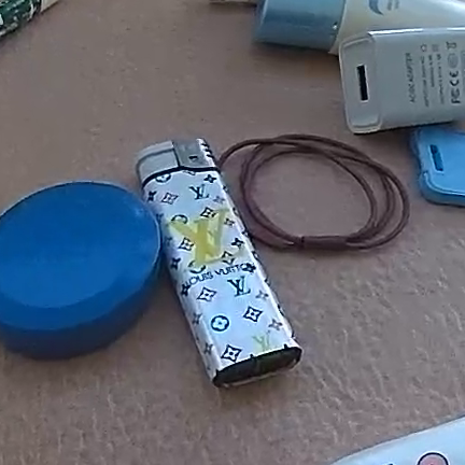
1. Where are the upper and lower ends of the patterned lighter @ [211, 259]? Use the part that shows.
[170, 137] and [258, 381]
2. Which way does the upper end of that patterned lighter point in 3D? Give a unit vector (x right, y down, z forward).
[-0.29, -0.71, 0.64]
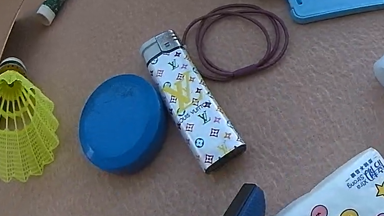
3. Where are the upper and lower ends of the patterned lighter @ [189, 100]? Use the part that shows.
[157, 35] and [225, 163]
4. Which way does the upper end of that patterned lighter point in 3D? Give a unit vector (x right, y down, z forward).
[-0.43, -0.75, 0.50]
